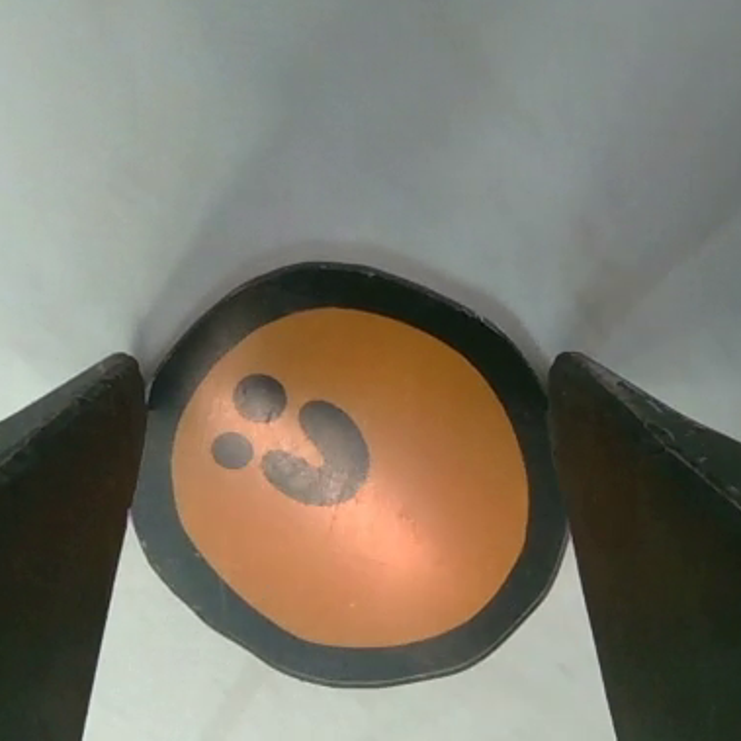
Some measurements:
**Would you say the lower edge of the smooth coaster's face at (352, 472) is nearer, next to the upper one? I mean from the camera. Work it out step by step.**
Normal (right, down, forward): (0.01, 0.42, -0.91)
Result: nope

